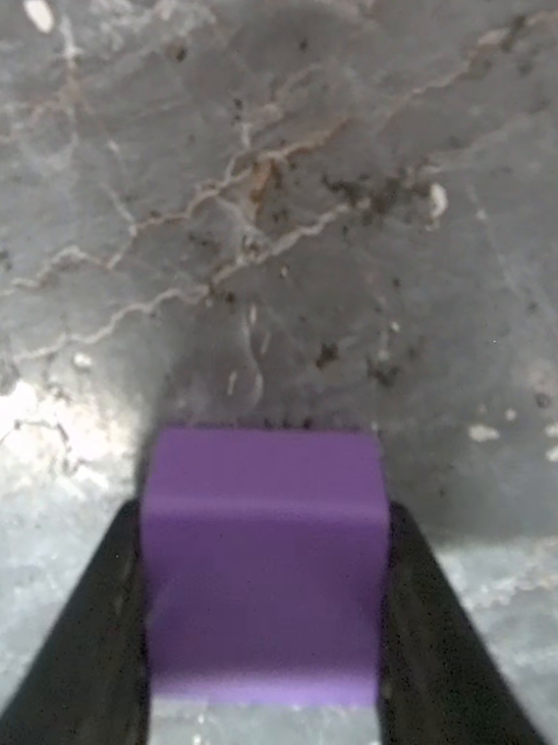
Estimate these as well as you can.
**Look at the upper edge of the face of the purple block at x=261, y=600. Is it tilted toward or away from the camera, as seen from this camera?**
toward

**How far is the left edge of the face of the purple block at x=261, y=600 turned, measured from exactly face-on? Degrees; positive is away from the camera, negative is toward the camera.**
0

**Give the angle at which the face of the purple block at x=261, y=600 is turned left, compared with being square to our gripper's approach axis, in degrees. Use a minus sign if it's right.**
0

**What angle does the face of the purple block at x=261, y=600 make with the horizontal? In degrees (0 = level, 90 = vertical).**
7 degrees

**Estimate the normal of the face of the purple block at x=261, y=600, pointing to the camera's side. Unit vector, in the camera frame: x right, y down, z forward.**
(0.02, 0.43, -0.90)

